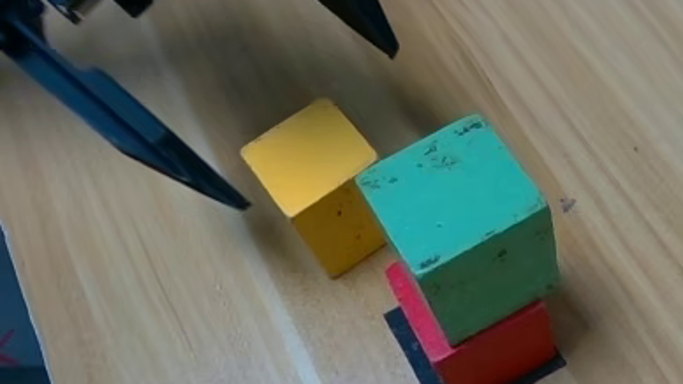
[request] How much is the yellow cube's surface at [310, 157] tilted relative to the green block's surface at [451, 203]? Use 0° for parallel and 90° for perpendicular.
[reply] 1°
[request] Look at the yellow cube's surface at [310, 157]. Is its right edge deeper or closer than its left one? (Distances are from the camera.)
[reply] closer
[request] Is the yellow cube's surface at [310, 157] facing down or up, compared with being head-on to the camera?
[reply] up
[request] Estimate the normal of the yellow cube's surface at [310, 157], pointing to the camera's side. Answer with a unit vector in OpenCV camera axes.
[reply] [-0.31, -0.62, -0.72]
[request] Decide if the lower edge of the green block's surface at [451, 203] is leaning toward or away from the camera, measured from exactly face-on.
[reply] toward the camera
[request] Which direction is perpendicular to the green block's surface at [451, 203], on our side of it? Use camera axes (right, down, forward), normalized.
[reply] [-0.32, -0.63, -0.71]
